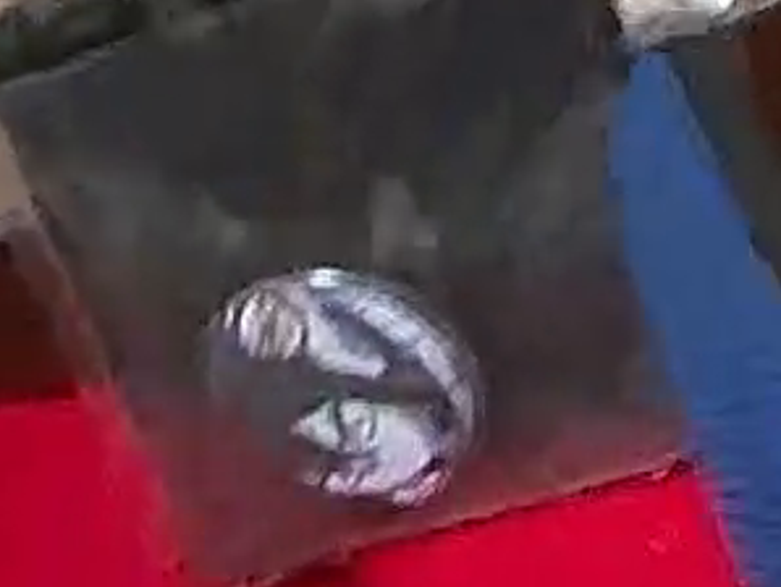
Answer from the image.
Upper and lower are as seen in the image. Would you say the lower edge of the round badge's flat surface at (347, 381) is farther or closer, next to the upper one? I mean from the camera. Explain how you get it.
Normal (right, down, forward): (0.07, 0.55, -0.83)
Result: Farther

